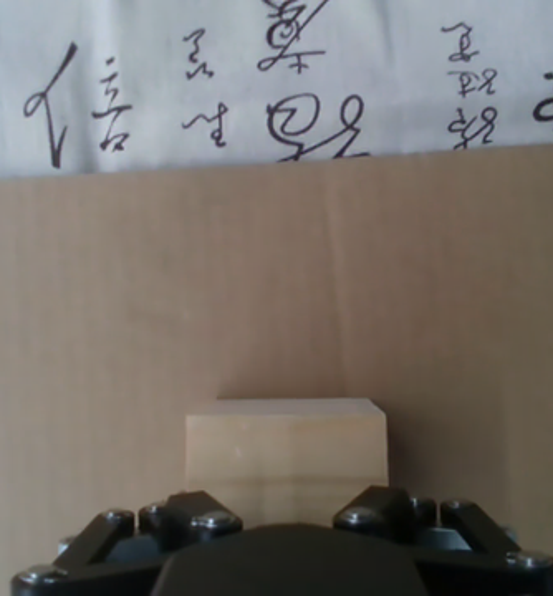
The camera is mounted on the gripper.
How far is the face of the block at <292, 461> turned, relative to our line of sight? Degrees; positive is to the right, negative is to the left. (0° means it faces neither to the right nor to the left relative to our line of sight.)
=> -3
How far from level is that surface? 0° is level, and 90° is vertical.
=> 10 deg.
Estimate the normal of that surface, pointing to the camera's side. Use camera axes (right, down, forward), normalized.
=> x=-0.07, y=-0.25, z=-0.96
